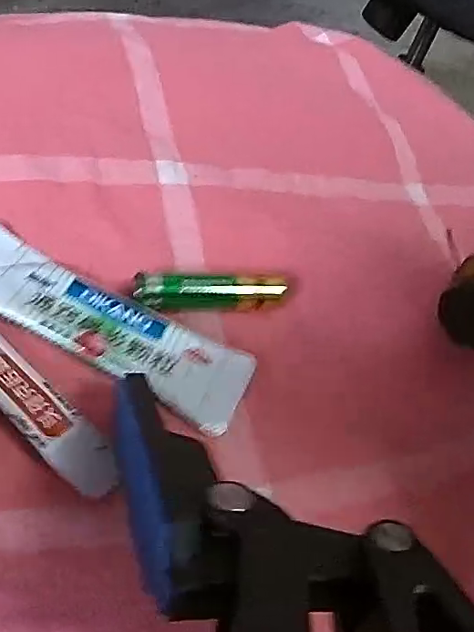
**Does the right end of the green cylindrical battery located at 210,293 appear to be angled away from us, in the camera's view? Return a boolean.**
True

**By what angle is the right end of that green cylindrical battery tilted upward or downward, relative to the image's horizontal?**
0°.

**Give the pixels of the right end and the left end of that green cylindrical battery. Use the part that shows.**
291,292 and 129,292

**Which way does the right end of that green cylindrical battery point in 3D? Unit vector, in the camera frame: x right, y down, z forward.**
[0.93, -0.01, 0.37]

